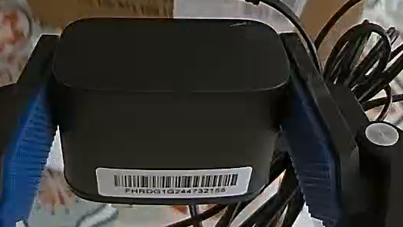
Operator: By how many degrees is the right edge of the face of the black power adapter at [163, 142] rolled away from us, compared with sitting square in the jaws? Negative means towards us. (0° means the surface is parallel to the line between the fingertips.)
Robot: 1
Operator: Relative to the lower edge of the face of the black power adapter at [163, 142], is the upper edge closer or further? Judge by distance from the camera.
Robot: Closer.
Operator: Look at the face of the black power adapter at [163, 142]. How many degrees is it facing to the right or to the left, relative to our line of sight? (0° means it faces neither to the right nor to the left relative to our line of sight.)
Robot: 1 degree right.
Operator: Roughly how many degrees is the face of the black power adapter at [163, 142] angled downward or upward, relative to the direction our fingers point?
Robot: 6 degrees down.
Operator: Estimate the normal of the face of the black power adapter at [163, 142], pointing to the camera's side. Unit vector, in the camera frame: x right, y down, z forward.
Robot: [0.08, 0.69, -0.72]
